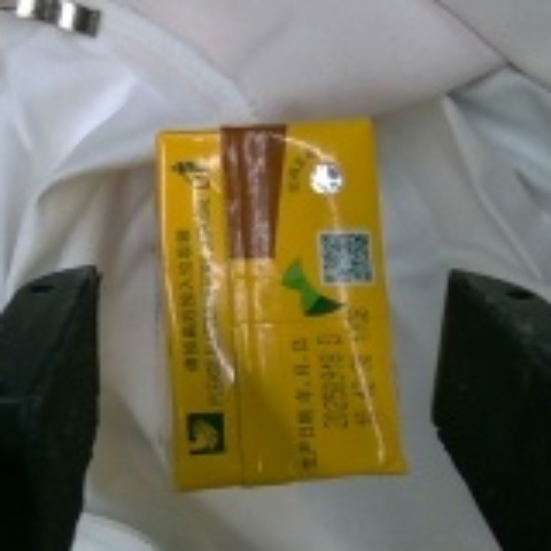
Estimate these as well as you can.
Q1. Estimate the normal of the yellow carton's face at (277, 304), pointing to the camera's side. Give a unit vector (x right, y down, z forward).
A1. (0.14, -0.11, -0.98)

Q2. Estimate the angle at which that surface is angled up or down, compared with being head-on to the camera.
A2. 4 deg up

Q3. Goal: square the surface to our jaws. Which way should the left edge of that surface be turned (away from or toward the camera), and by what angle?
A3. turn it 1 deg away from the camera

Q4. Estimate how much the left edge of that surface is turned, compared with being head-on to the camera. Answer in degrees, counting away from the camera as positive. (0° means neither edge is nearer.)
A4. -8

